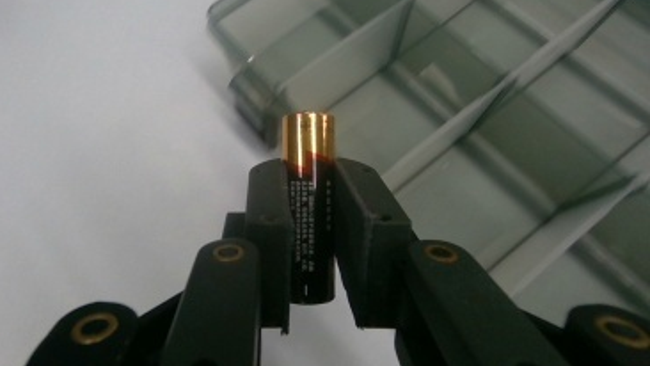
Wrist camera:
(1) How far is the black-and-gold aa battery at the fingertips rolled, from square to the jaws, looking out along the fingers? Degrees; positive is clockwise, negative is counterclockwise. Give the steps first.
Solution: Ends: upper <311, 112>; lower <313, 303>
Axis, lower to upper (right, down, forward): [-0.02, -0.99, 0.13]
Fingers: [-0.13, -0.33, 0.94]
Result: 0
